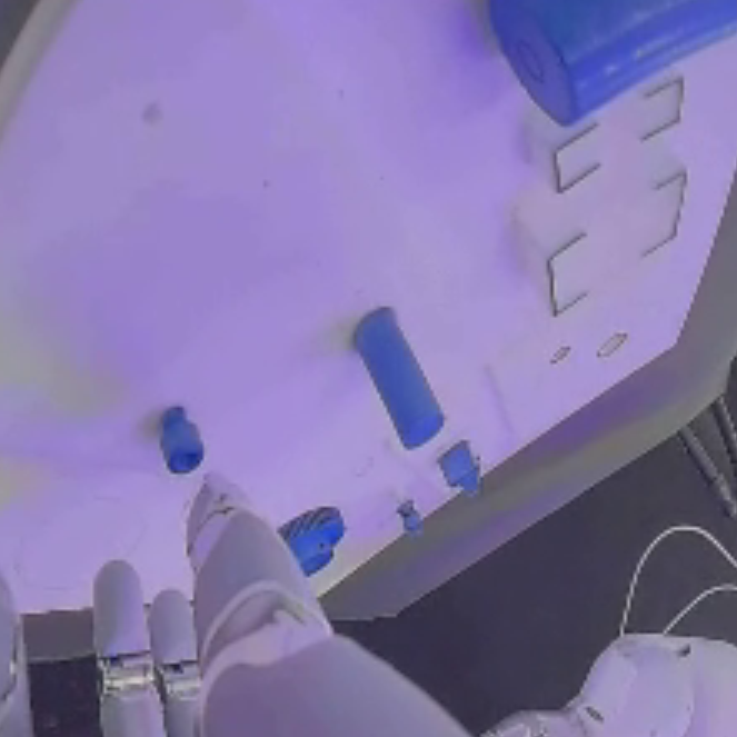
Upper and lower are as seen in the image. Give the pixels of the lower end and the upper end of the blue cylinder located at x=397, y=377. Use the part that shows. x=426, y=439 and x=367, y=315
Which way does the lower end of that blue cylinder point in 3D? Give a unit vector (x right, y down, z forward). (0.38, 0.69, -0.62)
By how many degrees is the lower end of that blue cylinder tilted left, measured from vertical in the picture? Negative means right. -26
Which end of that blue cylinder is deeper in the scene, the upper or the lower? The upper end.
